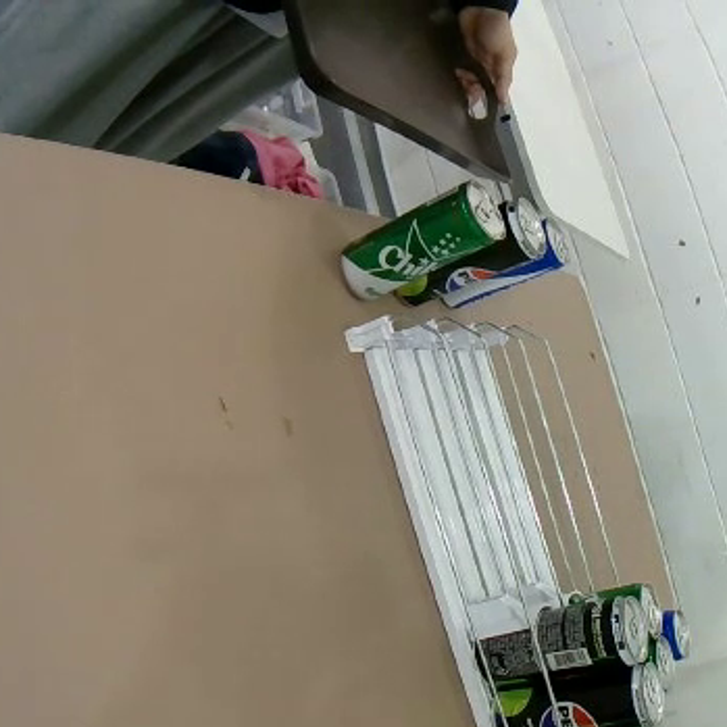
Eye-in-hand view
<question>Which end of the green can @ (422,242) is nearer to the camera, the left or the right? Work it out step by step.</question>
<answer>Ends: right (498,204); left (346,282)
Axis, left to right (right, down, forward): (0.72, -0.32, -0.62)
Result: right</answer>
